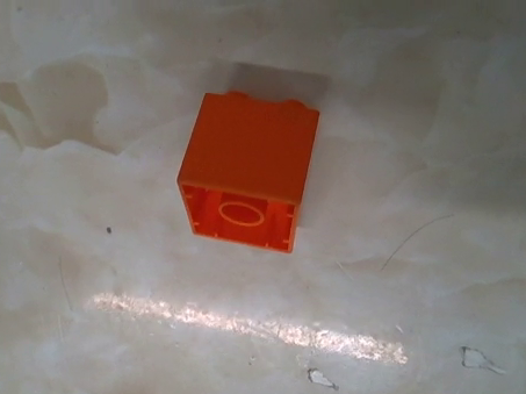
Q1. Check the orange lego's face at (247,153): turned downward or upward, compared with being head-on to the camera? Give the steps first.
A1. Normal (right, down, forward): x=0.03, y=-0.50, z=-0.86
Result: upward

